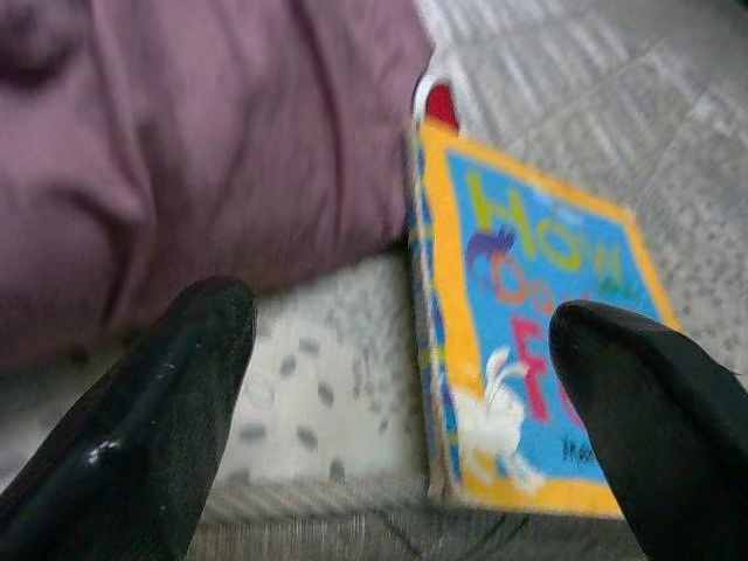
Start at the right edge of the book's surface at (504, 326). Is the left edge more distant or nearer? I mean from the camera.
nearer
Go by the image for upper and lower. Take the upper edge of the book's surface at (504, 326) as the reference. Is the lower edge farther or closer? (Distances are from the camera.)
closer
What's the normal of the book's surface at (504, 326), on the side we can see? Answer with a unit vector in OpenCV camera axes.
[0.46, -0.53, -0.72]
